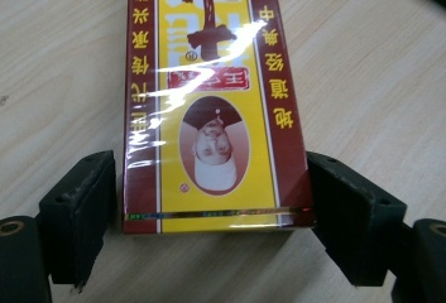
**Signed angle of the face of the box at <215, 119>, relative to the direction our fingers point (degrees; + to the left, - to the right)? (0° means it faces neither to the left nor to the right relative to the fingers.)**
0

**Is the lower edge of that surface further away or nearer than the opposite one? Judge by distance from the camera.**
nearer

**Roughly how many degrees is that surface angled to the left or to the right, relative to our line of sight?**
7° to the right

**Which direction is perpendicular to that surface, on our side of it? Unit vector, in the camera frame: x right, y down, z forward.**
(0.14, -0.29, -0.95)

